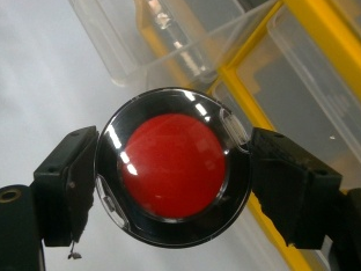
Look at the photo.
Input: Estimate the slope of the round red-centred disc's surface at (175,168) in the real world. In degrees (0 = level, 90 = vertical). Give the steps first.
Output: Normal (right, down, forward): x=0.12, y=-0.06, z=-0.99
Up: x=0.17, y=-0.19, z=-0.97
Result: 8°
